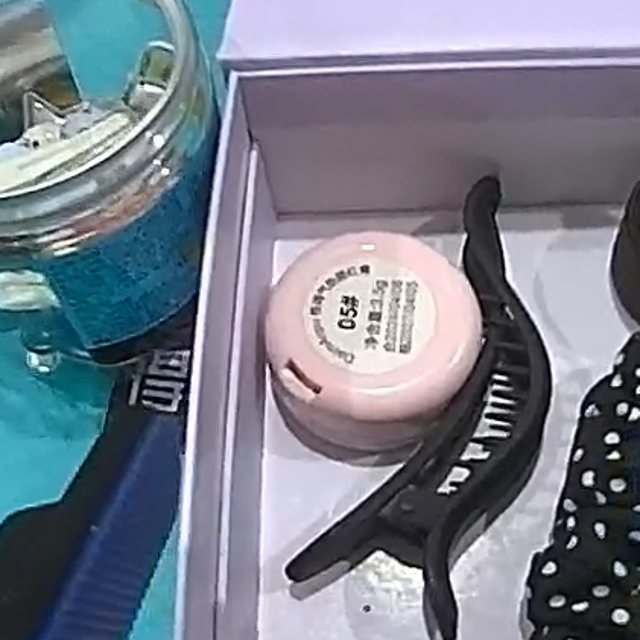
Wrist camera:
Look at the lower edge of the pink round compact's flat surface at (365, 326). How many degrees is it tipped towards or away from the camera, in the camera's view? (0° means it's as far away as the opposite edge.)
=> 21° towards the camera.
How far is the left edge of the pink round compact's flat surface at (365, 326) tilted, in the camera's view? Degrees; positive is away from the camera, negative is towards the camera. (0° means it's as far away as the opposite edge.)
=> 4
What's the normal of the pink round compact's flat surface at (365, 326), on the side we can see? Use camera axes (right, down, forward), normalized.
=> x=-0.11, y=-0.37, z=-0.92
